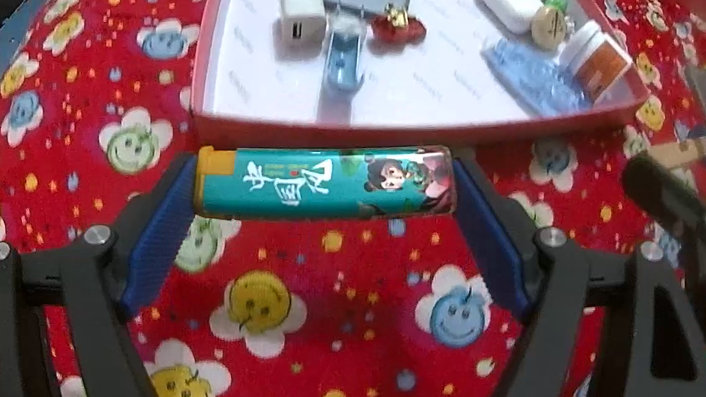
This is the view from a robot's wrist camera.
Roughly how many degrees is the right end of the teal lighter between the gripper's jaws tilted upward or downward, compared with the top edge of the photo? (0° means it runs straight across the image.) 1 degree up
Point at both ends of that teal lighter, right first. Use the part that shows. (454,180) and (193,182)
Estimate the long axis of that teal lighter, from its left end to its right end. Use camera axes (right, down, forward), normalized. x=1.00, y=-0.02, z=0.09
